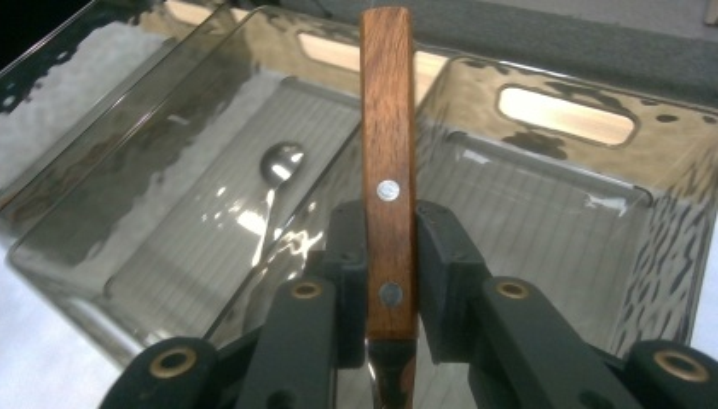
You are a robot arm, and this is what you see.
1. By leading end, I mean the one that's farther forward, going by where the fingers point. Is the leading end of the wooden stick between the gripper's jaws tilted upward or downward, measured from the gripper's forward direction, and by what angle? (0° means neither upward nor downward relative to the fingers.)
Upward by 65 deg.
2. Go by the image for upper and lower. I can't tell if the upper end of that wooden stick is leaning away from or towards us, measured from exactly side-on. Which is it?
Away from us.
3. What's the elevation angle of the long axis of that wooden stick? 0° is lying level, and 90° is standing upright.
22 deg.
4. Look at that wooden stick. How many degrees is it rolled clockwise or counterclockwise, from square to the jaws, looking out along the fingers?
Counterclockwise by 1 deg.
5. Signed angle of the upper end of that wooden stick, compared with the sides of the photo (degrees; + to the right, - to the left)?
-1
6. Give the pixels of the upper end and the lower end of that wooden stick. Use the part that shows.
(x=387, y=7) and (x=393, y=338)
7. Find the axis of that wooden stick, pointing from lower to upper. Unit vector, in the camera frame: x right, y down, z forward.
(-0.01, -0.99, 0.13)
